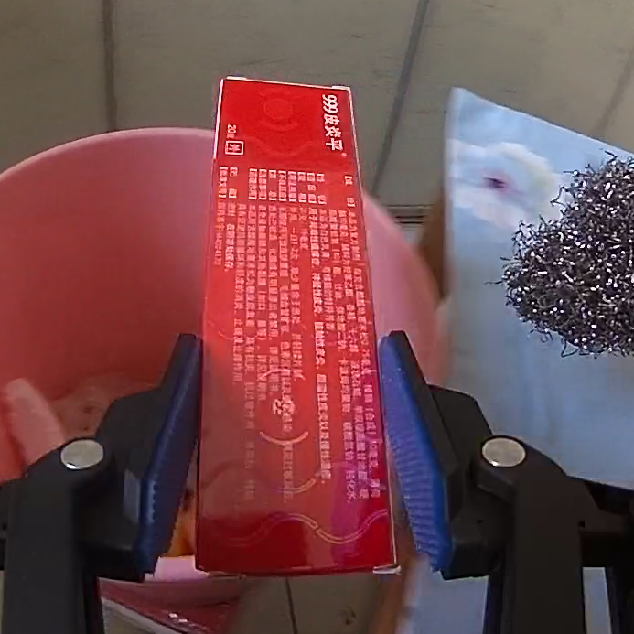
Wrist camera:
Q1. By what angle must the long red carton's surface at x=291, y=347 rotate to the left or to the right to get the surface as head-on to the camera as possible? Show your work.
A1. Normal (right, down, forward): [0.17, -0.42, -0.89]
Result: turn it 8 degrees left

